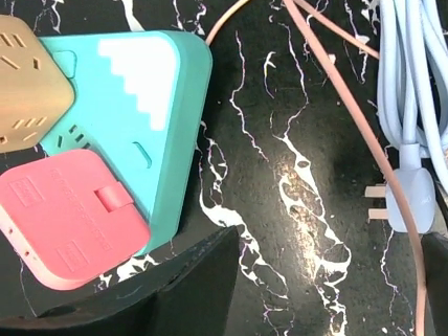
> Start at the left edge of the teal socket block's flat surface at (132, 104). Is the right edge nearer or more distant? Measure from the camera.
Nearer
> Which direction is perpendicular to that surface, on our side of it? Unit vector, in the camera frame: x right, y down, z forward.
[-0.49, 0.21, -0.84]
